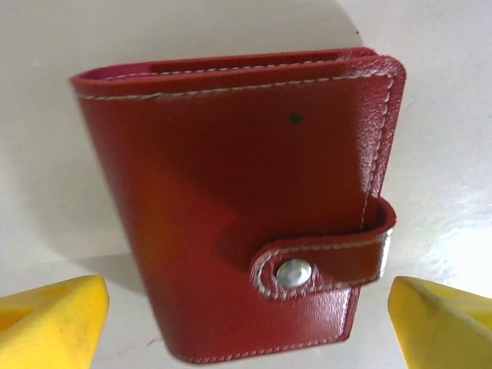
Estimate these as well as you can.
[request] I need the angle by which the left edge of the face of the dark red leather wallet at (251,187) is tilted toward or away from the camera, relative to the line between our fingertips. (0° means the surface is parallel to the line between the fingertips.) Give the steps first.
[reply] Normal (right, down, forward): x=0.07, y=0.51, z=-0.86
Line between the fingertips: x=1.00, y=0.01, z=0.00
Result: 4 deg toward
